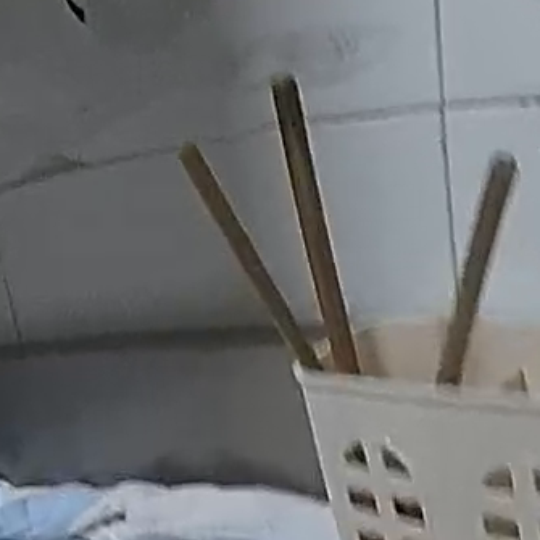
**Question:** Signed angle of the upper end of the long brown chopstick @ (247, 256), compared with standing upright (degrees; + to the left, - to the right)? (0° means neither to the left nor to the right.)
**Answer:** 18

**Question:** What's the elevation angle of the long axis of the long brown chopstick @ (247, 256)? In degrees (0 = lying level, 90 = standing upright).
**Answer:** 67°

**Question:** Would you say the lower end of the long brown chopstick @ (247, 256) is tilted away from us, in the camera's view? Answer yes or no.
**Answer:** yes

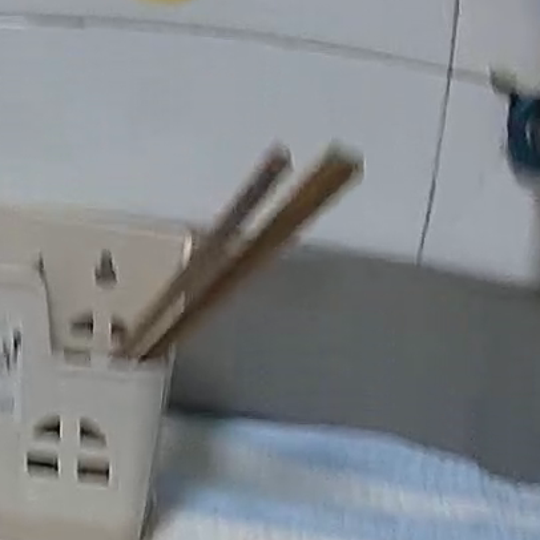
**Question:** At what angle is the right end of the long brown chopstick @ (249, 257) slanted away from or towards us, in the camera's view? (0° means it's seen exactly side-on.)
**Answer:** 39° towards us

